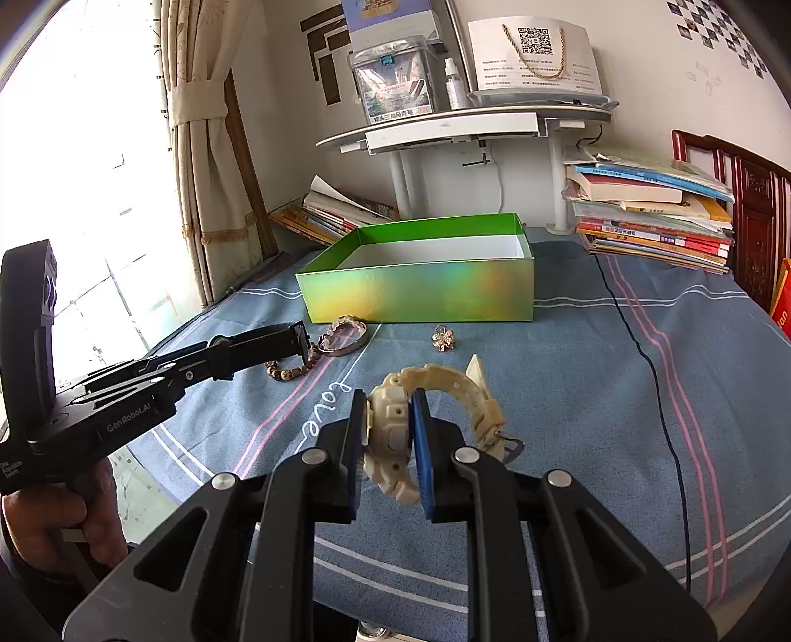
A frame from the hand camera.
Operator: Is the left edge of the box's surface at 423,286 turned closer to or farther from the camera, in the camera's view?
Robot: farther
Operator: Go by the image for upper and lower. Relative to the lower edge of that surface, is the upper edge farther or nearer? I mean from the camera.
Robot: nearer
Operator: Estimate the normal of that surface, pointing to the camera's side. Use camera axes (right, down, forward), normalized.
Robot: x=-0.27, y=0.54, z=-0.79
